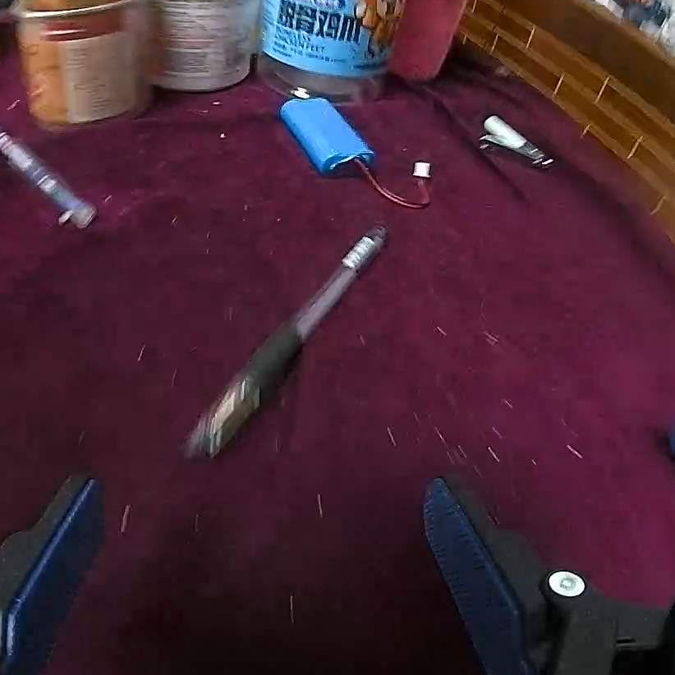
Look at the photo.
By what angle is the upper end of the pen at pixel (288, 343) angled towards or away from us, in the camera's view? Away by 39 deg.
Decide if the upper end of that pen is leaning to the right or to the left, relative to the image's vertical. Right.
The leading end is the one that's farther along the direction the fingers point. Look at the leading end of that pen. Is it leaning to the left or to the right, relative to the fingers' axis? Right.
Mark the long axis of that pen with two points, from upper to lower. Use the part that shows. (382, 227) and (192, 458)
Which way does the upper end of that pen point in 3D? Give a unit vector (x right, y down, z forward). (0.46, -0.63, 0.63)
